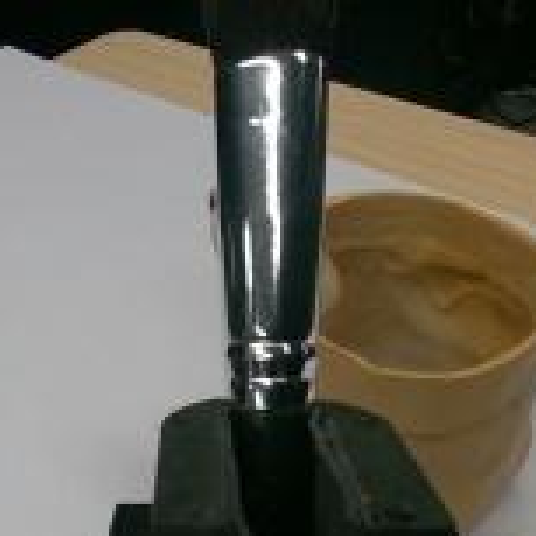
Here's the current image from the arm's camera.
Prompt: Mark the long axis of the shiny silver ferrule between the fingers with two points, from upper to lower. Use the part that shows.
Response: (270, 51) and (271, 408)

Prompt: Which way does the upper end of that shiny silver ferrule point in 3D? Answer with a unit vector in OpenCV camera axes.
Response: (-0.01, -1.00, -0.02)

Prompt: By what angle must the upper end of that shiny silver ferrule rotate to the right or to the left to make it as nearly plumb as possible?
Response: Turn it left by 6 degrees.

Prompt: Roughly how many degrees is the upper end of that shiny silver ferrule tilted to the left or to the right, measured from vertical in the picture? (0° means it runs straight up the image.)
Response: 0 degrees.

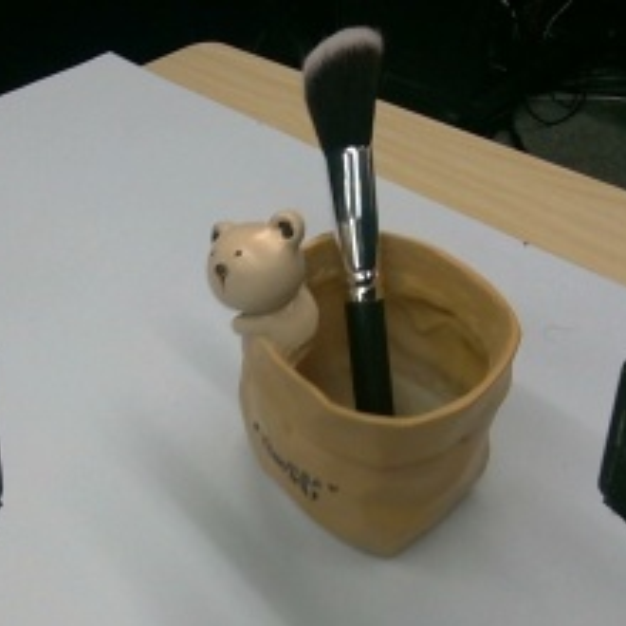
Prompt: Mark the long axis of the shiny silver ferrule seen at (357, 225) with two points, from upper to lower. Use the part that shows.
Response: (350, 146) and (365, 301)

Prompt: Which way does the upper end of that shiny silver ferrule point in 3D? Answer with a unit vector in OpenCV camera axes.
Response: (-0.11, -0.99, -0.11)

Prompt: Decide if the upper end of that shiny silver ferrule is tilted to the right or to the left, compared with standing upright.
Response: Left.

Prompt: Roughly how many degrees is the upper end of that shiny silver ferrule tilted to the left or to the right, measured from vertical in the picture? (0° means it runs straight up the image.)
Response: Left by 6 degrees.

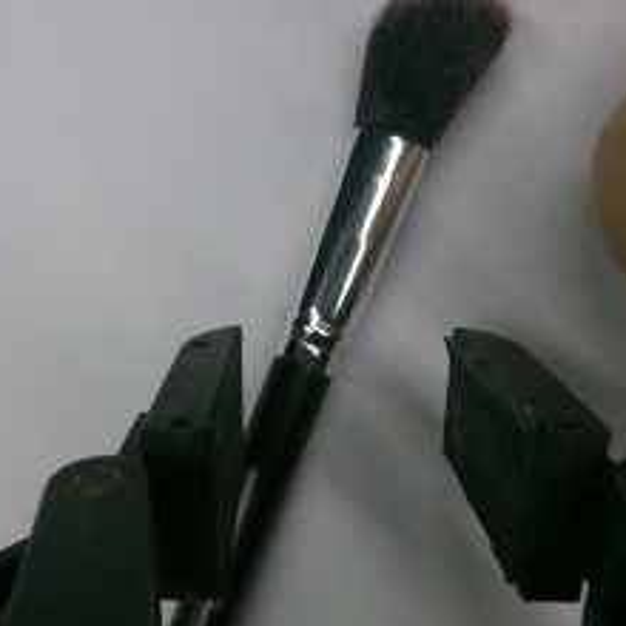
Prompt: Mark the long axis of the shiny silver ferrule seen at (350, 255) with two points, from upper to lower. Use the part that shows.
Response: (397, 135) and (306, 368)

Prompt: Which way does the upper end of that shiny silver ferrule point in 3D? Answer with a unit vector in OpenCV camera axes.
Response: (0.36, -0.93, 0.07)

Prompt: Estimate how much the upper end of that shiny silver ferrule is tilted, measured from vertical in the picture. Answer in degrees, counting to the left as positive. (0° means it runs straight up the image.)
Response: -21

